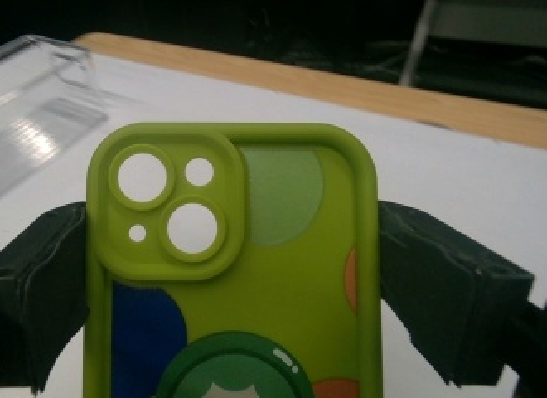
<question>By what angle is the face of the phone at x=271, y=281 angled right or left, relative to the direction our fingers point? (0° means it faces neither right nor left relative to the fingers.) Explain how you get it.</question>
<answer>Normal (right, down, forward): [0.15, -0.07, -0.99]
Fingers: [-0.20, -0.31, 0.93]
Result: 4° left</answer>
